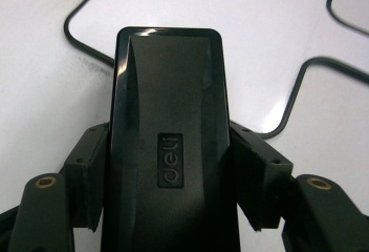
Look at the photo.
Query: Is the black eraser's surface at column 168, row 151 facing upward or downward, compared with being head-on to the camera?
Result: Up.
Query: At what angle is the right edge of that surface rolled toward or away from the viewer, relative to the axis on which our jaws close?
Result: Away by 1 deg.
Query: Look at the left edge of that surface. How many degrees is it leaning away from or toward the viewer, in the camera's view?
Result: Toward by 6 deg.
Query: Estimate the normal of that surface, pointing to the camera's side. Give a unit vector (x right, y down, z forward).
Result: [0.18, -0.29, -0.94]
